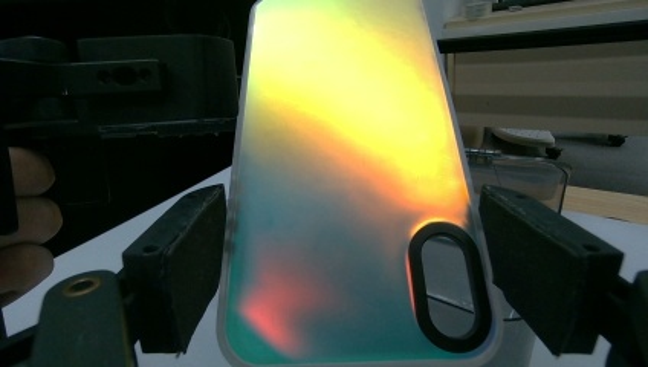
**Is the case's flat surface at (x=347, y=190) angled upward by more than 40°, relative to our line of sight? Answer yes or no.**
no

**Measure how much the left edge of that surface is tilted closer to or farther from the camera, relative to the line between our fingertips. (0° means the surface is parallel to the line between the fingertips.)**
0°

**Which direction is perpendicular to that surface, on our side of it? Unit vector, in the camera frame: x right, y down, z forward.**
[0.01, -0.36, -0.93]

